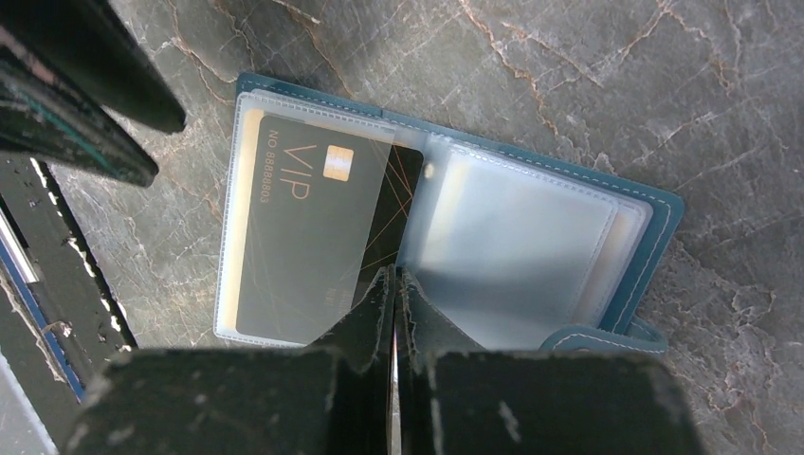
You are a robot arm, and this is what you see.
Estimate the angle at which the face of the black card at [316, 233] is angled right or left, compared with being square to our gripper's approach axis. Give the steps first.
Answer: Normal (right, down, forward): [0.04, 0.37, -0.93]
Fingers: [0.00, -0.77, 0.63]
Result: Right by 2 degrees
